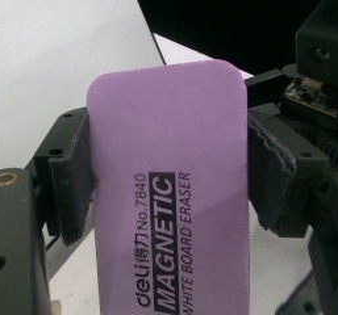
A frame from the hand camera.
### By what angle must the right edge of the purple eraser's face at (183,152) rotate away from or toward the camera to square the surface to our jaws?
Turn it 15 deg away from the camera.

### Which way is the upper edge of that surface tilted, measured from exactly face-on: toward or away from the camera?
Toward.

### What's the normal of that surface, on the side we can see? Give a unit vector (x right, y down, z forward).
[-0.19, 0.16, -0.97]

